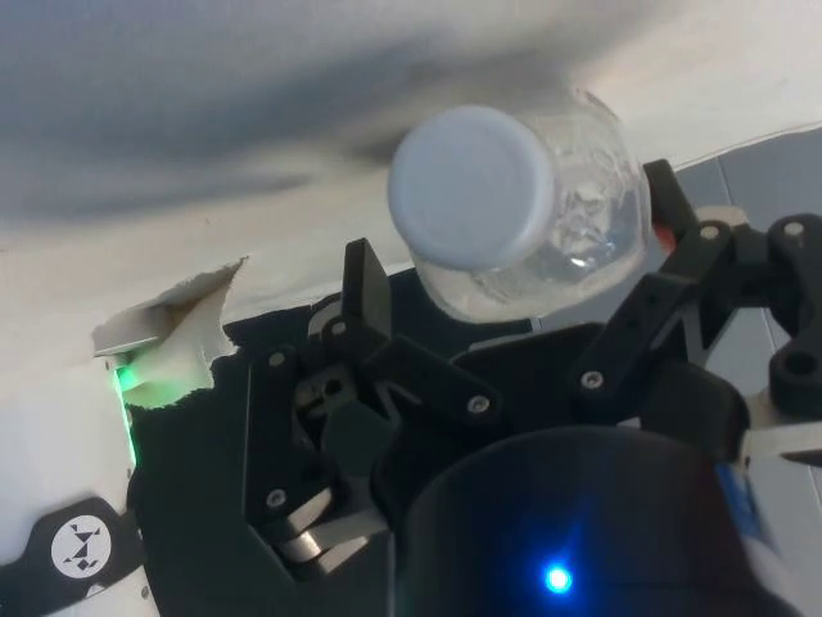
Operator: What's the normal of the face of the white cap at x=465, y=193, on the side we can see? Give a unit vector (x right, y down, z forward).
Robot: (-0.27, 0.11, -0.96)
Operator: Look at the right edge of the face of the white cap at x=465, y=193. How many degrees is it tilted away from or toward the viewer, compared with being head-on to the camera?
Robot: 12 degrees toward the viewer
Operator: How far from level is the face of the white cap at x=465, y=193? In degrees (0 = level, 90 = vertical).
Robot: 88 degrees
